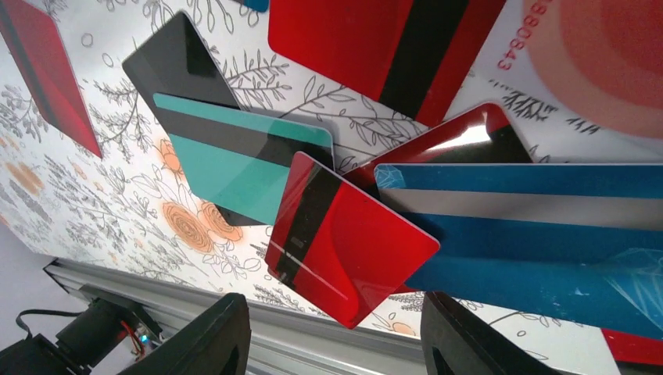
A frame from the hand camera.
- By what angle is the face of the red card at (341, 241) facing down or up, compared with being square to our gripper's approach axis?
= down by 15 degrees
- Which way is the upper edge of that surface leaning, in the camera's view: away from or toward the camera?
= toward the camera
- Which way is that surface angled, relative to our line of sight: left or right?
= left
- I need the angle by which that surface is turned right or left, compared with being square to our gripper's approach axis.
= left by 29 degrees
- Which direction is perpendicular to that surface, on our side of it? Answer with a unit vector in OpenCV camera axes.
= [-0.49, 0.58, -0.66]
